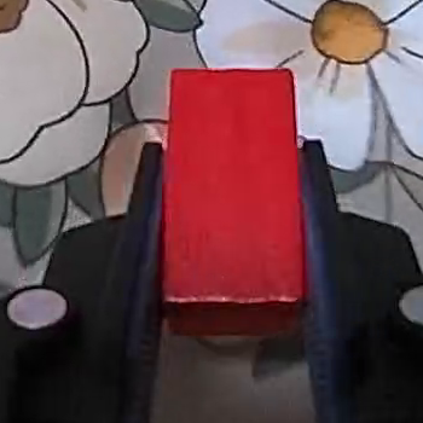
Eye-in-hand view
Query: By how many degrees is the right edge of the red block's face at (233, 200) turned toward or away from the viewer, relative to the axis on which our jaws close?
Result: away by 1°
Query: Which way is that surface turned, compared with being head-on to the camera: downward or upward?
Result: up
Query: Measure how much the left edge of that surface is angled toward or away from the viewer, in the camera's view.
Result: toward by 2°
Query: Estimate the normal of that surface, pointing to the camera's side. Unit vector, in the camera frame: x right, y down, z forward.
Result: x=0.01, y=-0.38, z=-0.92
